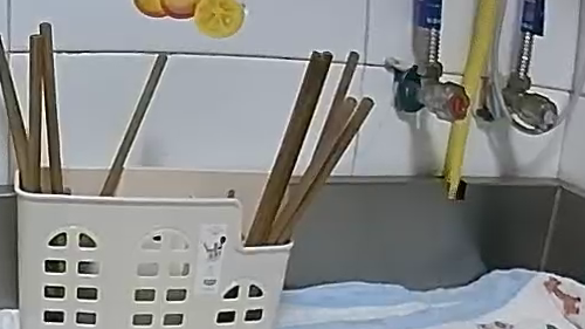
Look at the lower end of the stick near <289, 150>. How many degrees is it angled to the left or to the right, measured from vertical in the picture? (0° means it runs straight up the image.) 20 degrees left.
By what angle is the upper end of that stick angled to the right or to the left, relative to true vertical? 13 degrees right.
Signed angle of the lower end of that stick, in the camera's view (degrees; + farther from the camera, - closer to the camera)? 20
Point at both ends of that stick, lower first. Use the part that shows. <251, 248> and <323, 51>
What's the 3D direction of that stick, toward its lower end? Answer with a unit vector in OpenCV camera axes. (-0.34, 0.87, 0.35)
